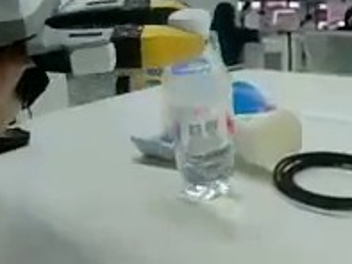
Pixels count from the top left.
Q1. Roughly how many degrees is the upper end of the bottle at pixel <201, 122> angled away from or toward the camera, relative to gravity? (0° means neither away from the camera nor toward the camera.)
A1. Toward the camera by 6°.

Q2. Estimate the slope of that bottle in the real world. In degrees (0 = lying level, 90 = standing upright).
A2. 83°.

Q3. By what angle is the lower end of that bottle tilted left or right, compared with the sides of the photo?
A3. Right by 7°.

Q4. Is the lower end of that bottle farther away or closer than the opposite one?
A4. Farther away.

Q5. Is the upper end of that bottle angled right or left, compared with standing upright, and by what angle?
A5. Left by 3°.

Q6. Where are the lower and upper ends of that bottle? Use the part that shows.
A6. <210, 198> and <193, 47>

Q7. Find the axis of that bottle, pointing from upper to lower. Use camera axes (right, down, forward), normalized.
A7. [0.14, 0.92, 0.36]

